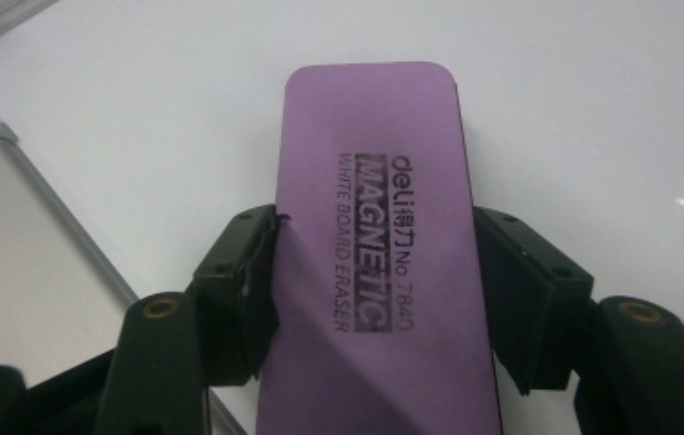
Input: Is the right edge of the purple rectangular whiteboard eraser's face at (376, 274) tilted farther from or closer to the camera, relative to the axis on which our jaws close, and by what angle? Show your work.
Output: Normal (right, down, forward): [-0.04, -0.34, -0.94]
Line between the fingertips: [1.00, 0.01, 0.03]
Result: Closer by 4°
